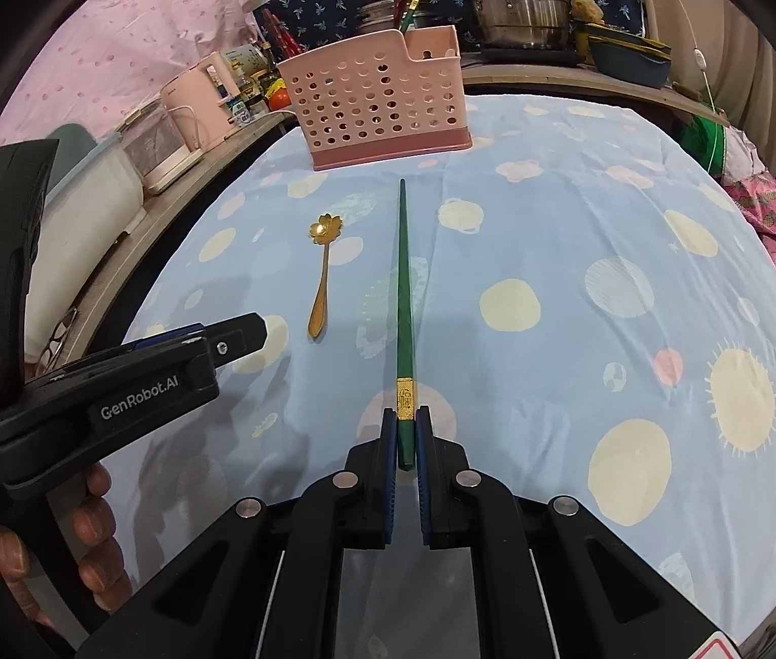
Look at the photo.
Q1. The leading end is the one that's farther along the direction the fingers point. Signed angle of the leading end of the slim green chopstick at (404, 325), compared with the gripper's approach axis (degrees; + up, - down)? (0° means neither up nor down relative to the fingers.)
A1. 38

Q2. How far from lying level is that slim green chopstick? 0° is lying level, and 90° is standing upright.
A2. 4 deg

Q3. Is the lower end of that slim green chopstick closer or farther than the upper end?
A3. Closer

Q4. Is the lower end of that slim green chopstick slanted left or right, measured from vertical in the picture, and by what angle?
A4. Right by 1 deg

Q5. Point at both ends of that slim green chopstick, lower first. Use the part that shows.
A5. (407, 470) and (402, 179)

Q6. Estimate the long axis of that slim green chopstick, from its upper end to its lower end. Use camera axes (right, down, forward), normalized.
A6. (-0.02, 0.78, -0.63)

